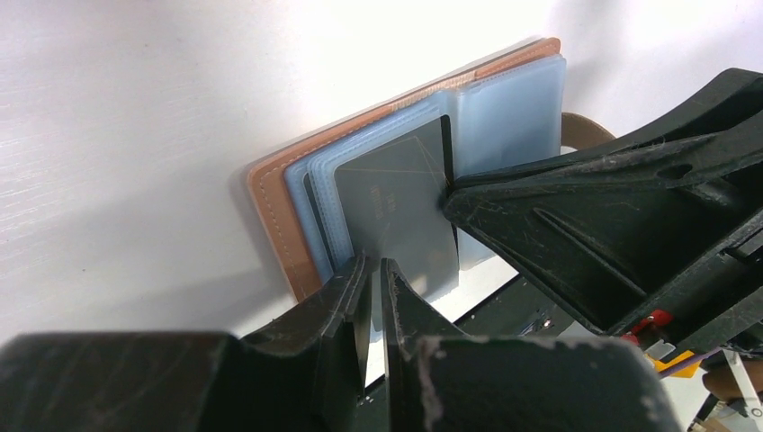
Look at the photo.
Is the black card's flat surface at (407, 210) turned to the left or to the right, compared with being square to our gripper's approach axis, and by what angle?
To the right by 38°.
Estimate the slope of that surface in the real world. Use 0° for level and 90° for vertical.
3°.
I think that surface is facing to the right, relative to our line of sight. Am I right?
Yes.
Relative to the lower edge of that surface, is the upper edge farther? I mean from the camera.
No.
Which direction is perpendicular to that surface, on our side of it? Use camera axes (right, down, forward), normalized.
(0.56, 0.38, -0.73)
